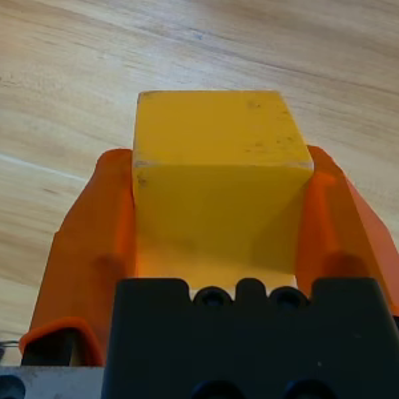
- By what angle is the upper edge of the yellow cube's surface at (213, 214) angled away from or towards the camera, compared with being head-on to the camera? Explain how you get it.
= Normal (right, down, forward): (0.03, 0.61, -0.79)
Result: 39 degrees towards
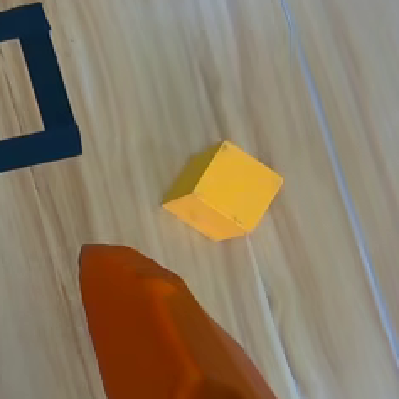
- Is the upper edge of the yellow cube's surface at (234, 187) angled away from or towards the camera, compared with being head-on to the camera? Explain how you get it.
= Normal (right, down, forward): (0.45, -0.16, -0.88)
Result: Away
